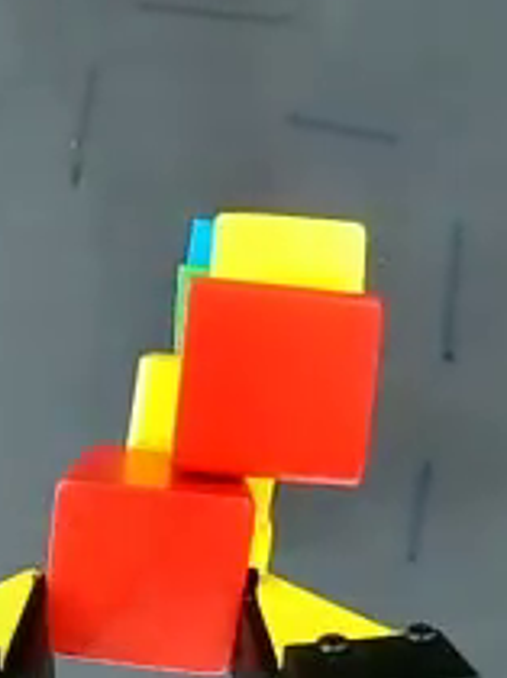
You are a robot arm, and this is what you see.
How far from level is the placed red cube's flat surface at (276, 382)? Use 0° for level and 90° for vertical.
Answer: 1°
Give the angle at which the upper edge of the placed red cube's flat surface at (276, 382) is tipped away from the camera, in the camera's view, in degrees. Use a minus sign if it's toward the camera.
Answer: -5
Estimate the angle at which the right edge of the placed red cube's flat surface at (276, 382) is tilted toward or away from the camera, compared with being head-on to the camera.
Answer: away by 6°
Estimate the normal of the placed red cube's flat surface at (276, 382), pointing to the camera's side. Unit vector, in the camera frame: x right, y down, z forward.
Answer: [0.06, 0.03, -1.00]
